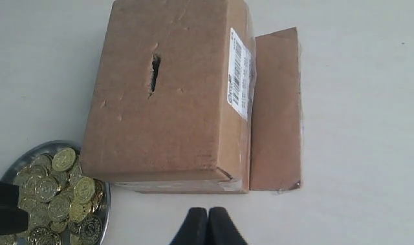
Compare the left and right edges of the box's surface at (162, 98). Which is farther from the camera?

Left

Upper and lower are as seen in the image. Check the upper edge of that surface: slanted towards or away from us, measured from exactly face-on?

Away

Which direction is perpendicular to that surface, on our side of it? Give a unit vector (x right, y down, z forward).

(-0.36, -0.39, -0.85)

